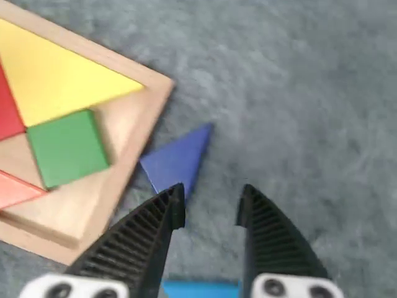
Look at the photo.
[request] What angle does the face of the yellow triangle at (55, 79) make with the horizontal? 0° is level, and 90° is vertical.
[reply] 1 deg
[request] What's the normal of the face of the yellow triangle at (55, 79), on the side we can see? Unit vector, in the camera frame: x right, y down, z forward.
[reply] [0.09, 0.00, -1.00]
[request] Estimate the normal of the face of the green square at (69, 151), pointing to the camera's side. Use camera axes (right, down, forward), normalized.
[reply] [0.07, -0.02, -1.00]
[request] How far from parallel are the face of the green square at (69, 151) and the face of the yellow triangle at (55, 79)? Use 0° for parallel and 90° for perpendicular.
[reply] 1 deg
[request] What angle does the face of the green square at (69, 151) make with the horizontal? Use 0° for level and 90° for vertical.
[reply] 1 deg
